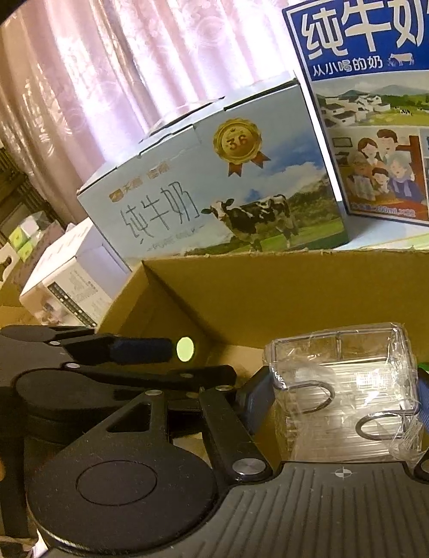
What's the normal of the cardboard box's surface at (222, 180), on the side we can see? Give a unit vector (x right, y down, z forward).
[-0.11, 0.68, -0.72]
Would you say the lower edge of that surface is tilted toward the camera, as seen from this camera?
No
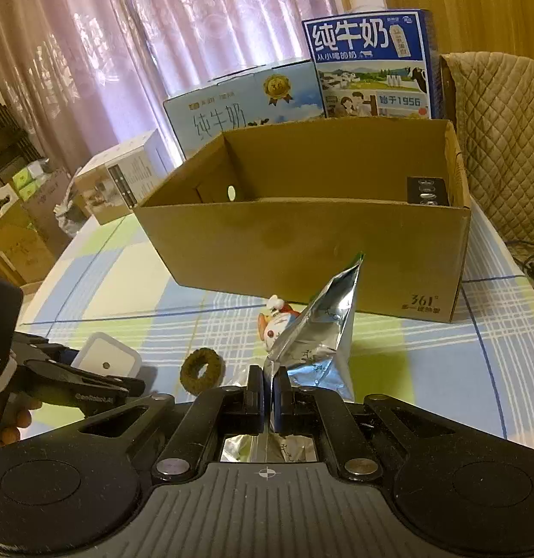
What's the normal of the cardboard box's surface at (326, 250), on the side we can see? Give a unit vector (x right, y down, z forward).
[-0.38, 0.72, -0.58]
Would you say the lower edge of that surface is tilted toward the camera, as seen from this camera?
No
